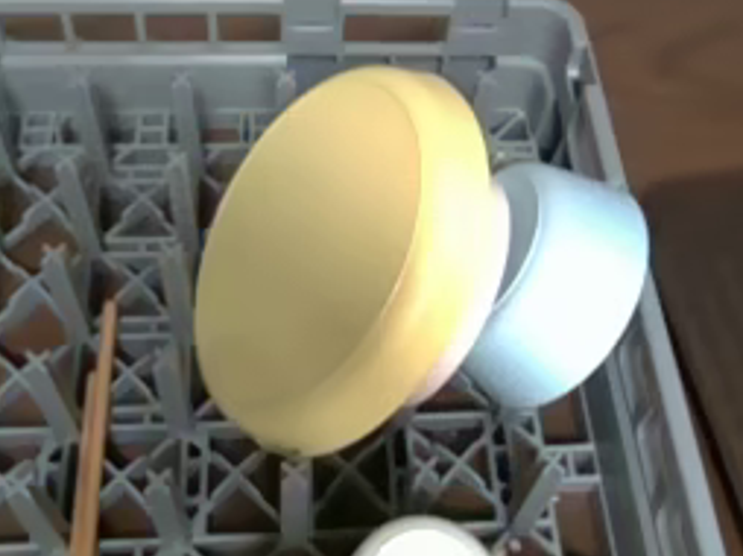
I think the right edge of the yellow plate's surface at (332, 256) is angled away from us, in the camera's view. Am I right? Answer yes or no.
no
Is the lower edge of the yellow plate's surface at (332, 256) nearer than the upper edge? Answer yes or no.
yes
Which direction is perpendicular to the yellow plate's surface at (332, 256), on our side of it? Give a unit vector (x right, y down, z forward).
[-0.72, -0.32, -0.62]
